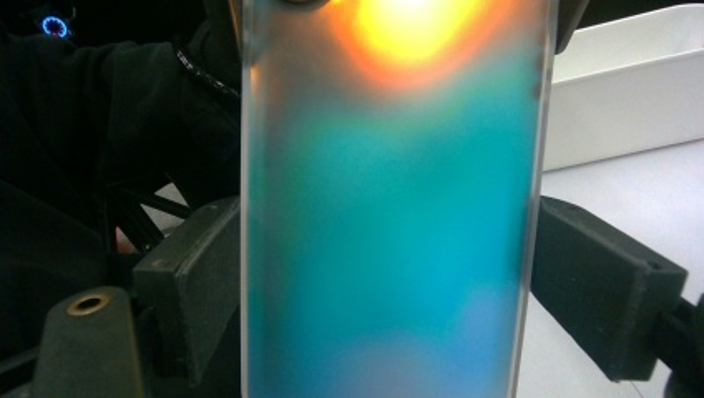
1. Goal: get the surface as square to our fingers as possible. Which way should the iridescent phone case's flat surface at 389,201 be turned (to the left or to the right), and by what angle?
Turn it left by 2 degrees
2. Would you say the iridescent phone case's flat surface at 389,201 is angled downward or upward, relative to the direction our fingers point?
Up
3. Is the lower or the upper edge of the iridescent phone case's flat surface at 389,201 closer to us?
Upper
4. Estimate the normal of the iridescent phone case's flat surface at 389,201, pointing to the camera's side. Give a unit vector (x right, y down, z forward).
x=0.05, y=0.15, z=-0.99
